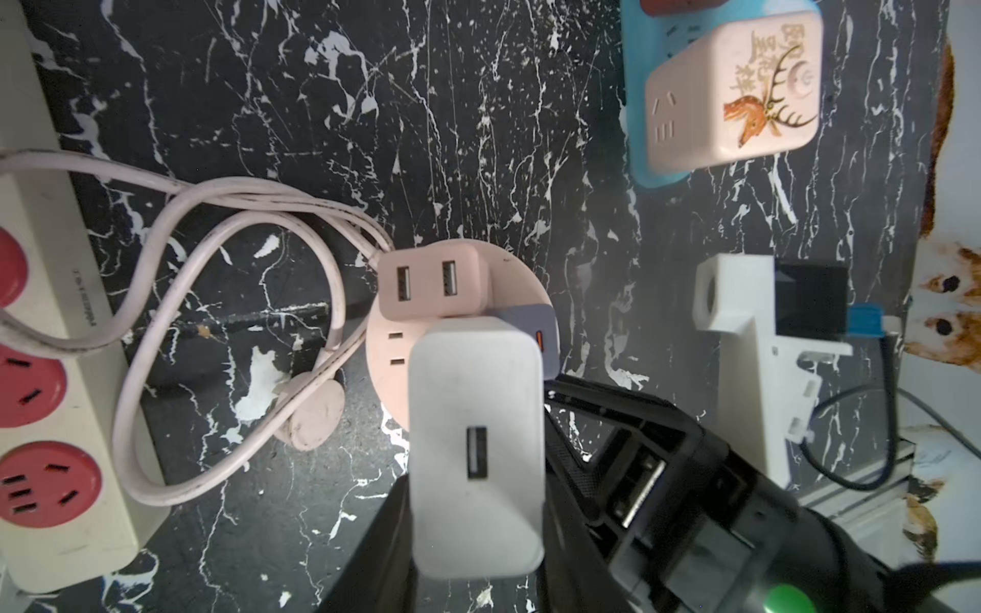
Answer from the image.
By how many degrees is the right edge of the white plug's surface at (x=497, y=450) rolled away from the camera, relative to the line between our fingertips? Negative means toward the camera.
2
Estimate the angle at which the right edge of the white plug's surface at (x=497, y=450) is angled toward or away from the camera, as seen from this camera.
away by 5 degrees
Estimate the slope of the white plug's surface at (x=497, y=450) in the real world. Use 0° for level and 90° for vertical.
18 degrees
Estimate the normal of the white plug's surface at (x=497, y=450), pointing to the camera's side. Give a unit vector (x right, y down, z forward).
[0.06, 0.01, -1.00]
